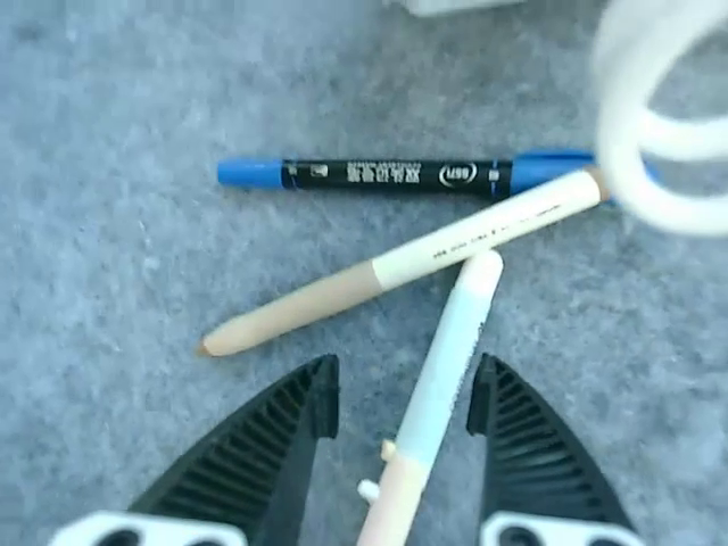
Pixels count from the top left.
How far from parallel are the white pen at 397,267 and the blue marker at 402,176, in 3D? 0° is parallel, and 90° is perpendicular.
26°

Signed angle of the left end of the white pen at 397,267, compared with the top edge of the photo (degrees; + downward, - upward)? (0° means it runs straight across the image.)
23

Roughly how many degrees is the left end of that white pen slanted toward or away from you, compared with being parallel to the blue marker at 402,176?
6° toward

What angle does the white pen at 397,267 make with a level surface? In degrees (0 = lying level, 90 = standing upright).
3°

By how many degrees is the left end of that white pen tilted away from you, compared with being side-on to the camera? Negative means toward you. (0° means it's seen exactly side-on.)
10

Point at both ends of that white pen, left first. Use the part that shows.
198,351 and 602,180

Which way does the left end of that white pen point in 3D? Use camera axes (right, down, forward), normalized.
x=-0.90, y=0.38, z=0.22

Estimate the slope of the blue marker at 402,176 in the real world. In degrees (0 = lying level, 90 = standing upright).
2°

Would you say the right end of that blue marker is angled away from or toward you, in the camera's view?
toward

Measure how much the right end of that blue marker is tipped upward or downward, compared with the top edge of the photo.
0°

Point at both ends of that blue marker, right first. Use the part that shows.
593,176 and 217,175

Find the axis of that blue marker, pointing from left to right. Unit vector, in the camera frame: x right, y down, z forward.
x=0.94, y=0.06, z=-0.32

